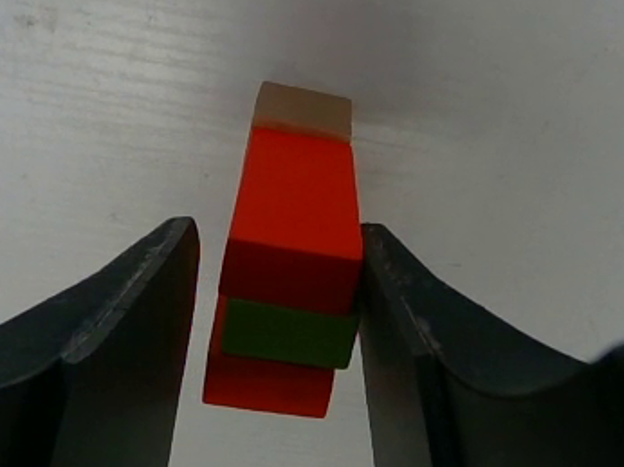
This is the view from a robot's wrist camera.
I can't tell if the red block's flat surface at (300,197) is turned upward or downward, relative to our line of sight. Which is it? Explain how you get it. Normal (right, down, forward): [0.16, -0.84, -0.52]
Result: Up
